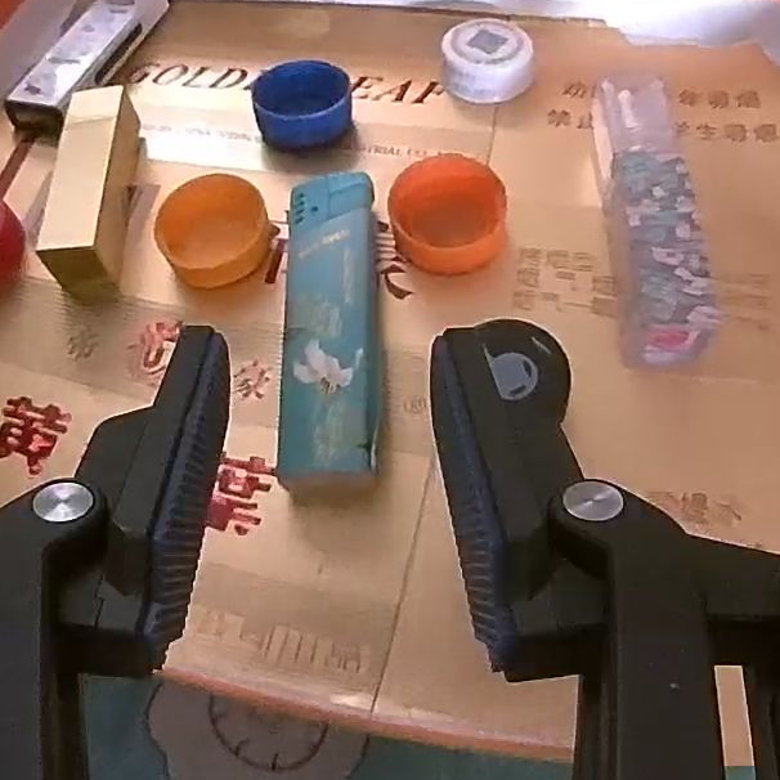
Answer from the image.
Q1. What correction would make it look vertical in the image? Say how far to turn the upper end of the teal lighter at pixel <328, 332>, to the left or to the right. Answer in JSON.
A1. {"turn": "left", "degrees": 1}

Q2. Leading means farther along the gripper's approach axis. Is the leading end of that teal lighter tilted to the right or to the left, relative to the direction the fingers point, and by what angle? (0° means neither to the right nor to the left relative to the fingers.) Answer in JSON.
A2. {"direction": "right", "degrees": 1}

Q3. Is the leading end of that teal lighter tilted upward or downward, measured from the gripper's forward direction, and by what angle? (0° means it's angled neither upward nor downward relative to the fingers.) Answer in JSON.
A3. {"direction": "up", "degrees": 34}

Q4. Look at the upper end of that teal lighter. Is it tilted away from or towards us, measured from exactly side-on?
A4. away

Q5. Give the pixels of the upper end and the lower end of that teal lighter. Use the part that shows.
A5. <332, 170> and <325, 492>

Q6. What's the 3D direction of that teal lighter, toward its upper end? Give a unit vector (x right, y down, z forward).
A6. (-0.02, -0.92, 0.39)

